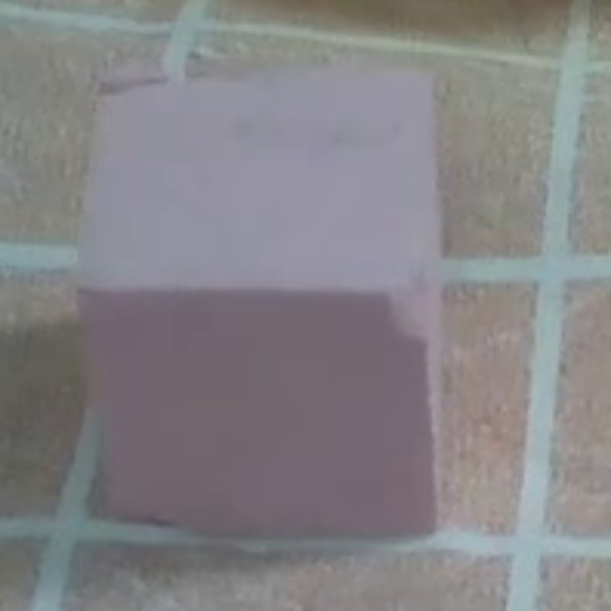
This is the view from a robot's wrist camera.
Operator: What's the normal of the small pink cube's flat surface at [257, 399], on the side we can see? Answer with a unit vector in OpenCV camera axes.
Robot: (-0.10, 0.69, -0.72)
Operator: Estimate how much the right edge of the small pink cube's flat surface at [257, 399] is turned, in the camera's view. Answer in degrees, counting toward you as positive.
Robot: 9
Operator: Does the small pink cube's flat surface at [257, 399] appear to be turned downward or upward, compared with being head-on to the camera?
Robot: Down.
